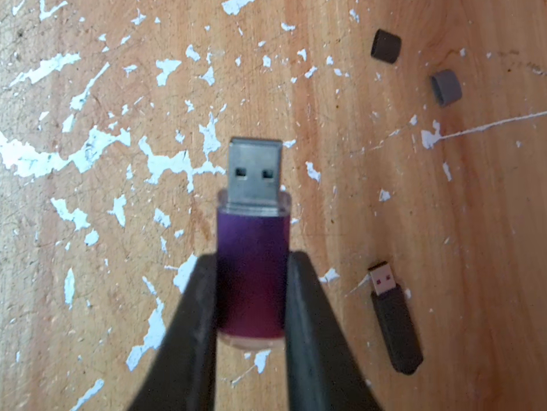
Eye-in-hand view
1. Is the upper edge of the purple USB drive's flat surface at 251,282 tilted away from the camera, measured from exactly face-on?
no
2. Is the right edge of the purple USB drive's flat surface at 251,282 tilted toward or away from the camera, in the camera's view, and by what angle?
0°
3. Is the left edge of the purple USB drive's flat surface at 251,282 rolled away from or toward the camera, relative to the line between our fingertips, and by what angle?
1° toward
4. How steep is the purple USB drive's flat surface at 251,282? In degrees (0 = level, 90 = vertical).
12°
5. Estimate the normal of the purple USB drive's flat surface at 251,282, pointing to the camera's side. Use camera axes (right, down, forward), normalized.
x=0.06, y=0.30, z=-0.95
